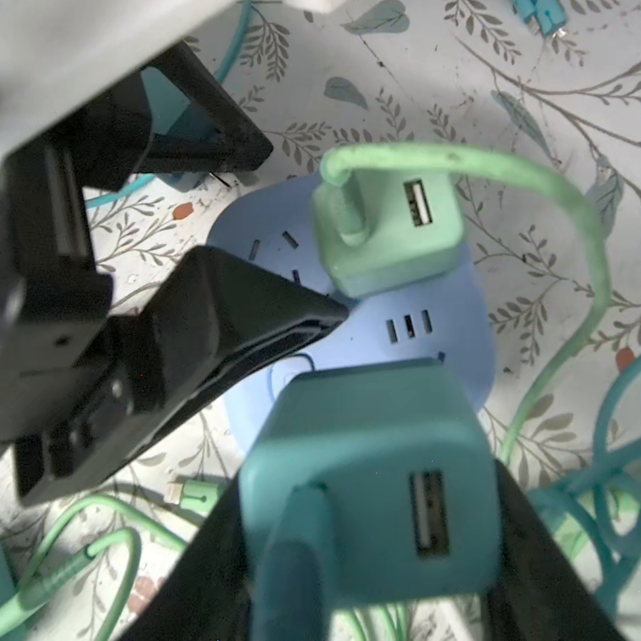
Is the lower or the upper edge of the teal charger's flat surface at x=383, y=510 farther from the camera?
lower
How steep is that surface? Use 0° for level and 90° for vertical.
9 deg
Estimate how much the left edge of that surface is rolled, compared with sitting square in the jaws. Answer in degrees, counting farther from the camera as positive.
-1
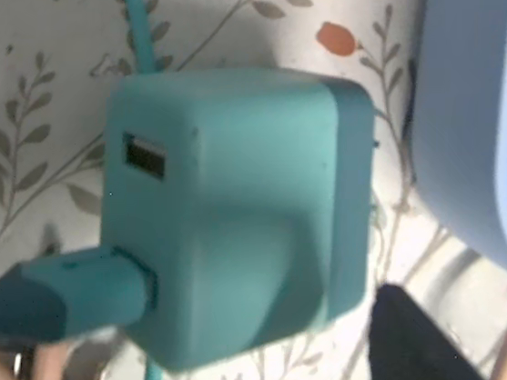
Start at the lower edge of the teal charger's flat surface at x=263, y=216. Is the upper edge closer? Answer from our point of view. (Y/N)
Y
